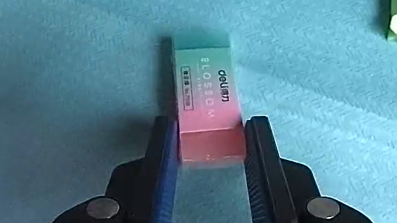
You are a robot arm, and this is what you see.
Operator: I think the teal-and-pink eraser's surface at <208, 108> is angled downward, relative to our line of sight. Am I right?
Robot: No
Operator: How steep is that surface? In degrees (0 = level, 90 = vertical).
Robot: 6 degrees
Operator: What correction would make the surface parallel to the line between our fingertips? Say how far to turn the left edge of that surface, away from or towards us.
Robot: Turn it 1 degree towards us
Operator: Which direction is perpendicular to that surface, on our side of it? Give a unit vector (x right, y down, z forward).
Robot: (-0.03, -0.48, -0.88)
